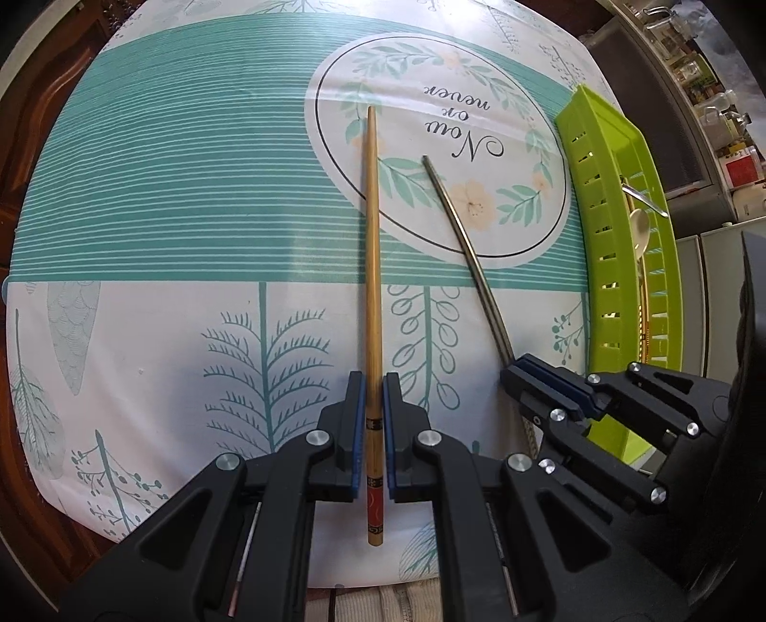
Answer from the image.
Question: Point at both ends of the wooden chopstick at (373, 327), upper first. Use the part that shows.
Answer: (371, 106) and (376, 545)

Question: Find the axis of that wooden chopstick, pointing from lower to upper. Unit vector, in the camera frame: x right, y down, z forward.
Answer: [-0.02, -0.99, 0.11]

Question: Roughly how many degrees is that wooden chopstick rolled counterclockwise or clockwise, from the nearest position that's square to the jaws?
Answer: counterclockwise by 1°

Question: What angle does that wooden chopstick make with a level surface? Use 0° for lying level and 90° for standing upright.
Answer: 4°

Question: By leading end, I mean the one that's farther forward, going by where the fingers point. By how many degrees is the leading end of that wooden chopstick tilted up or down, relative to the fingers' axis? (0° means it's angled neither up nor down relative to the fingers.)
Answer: up by 66°

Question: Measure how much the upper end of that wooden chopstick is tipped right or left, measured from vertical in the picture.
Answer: left by 1°

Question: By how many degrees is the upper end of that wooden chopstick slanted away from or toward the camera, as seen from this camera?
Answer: away by 6°

